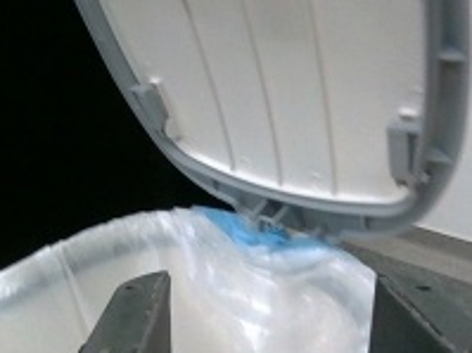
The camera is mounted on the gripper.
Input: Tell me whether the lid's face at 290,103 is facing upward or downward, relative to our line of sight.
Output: Downward
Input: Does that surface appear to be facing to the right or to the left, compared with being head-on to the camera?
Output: To the left
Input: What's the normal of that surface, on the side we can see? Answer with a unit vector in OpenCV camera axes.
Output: (-0.61, 0.57, -0.55)
